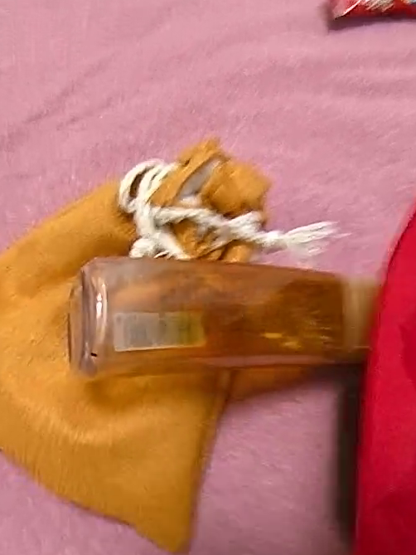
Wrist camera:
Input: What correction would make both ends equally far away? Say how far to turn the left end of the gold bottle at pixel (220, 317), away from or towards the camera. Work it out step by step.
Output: Ends: left (69, 327); right (375, 320)
Axis, right to left (right, down, forward): x=-0.95, y=-0.05, z=-0.30
Result: turn it 21 deg away from the camera
